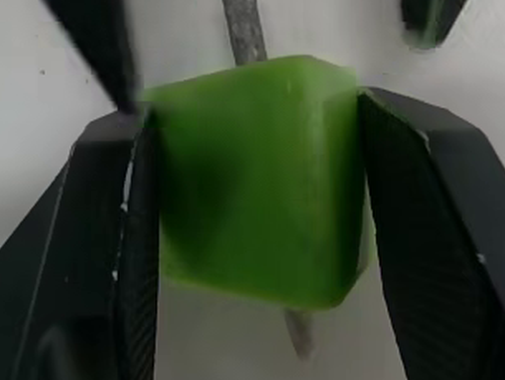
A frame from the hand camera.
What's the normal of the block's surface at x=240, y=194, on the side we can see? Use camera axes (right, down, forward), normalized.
(-0.59, 0.11, -0.80)
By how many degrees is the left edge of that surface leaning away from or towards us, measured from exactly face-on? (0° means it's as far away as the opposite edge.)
38° away
